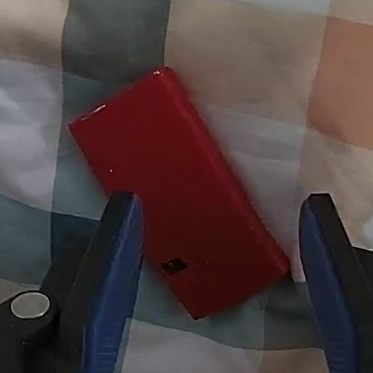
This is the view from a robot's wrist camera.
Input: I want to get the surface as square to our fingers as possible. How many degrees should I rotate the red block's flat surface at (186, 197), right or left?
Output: Turn it right by 7°.
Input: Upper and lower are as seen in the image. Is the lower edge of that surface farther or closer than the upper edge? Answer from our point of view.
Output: Farther.
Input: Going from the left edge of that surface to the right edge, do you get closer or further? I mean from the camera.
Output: Closer.
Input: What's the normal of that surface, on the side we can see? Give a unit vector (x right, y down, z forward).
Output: x=-0.17, y=0.33, z=-0.93
